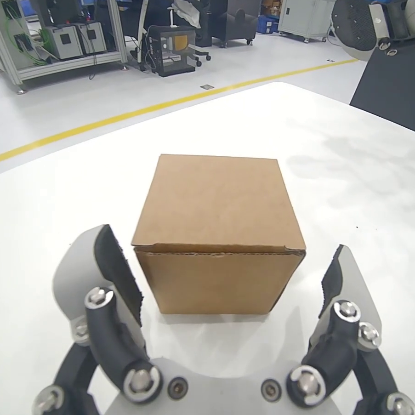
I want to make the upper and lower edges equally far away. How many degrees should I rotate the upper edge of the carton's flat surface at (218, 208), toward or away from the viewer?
turn it toward the viewer by 47°
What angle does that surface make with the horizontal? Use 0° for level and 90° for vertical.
0°
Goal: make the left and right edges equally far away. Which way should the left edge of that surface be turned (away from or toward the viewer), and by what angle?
turn it away from the viewer by 4°
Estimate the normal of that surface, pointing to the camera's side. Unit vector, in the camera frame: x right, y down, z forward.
[0.01, -0.73, -0.68]
